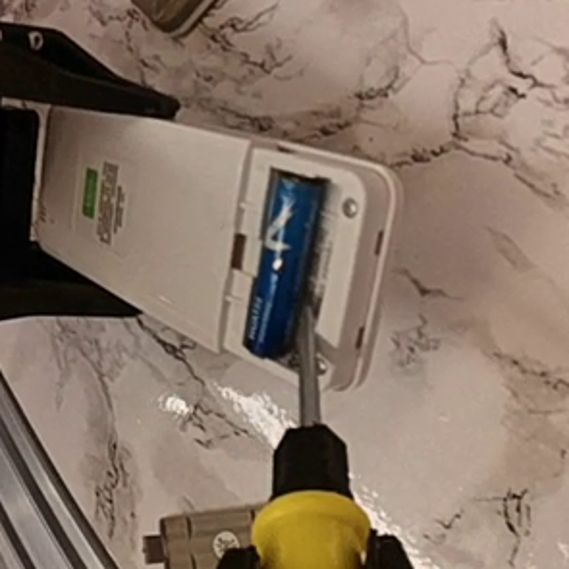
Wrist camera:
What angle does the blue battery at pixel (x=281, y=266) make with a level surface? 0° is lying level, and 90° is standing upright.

17°

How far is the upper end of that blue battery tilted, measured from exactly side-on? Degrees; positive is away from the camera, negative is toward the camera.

-11

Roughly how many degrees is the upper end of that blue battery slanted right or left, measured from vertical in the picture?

right by 11°

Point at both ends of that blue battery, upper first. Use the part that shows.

(x=299, y=175) and (x=264, y=357)

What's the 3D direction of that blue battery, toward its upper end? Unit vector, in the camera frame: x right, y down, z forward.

[0.19, -0.96, -0.22]

